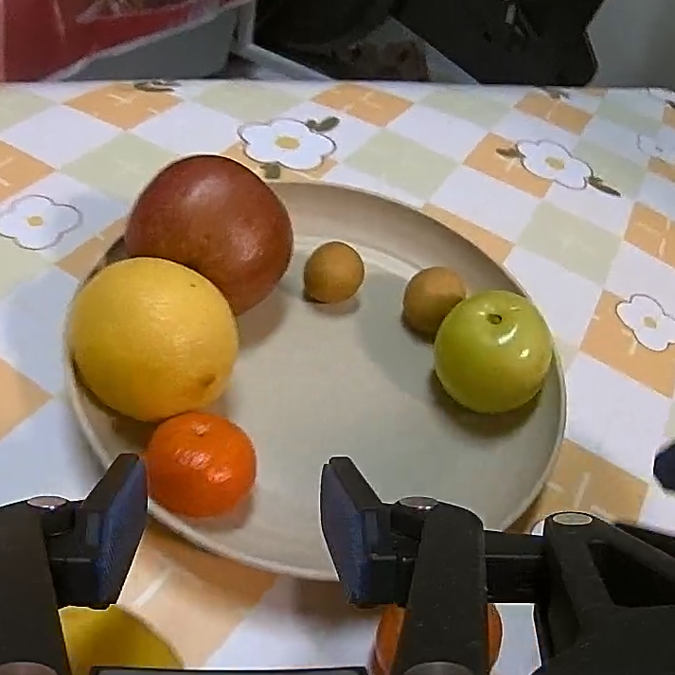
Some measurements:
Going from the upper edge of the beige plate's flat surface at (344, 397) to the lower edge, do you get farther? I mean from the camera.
no
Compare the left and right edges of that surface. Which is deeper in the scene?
right
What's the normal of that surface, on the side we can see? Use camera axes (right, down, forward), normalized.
(0.20, -0.64, -0.74)
